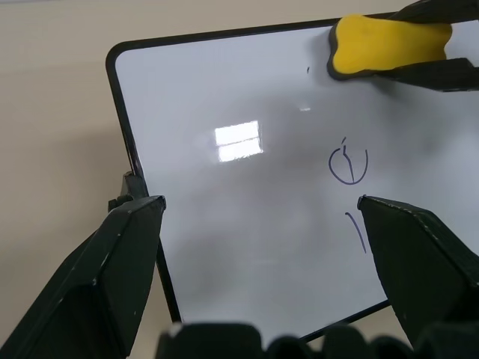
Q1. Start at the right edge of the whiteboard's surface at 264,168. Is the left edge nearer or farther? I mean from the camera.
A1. Nearer

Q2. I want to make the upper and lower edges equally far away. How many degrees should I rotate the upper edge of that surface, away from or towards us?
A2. Turn it 3° towards us

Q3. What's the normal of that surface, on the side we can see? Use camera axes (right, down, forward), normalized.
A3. (0.30, -0.02, -0.96)

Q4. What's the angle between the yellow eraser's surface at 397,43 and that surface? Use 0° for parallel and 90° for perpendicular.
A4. 17°

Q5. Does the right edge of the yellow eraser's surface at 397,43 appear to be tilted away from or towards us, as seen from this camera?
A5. Away

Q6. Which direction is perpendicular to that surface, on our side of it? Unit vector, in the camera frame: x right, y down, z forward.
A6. (0.08, 0.18, -0.98)

